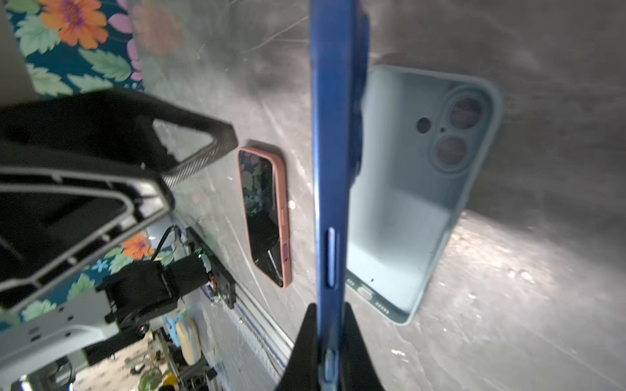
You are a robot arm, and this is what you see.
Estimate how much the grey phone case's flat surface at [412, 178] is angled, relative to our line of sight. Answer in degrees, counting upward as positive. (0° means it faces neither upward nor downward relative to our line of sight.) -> -14
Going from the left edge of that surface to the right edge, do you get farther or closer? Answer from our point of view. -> closer
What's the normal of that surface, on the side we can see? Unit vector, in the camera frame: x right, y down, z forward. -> (-0.70, 0.28, -0.66)
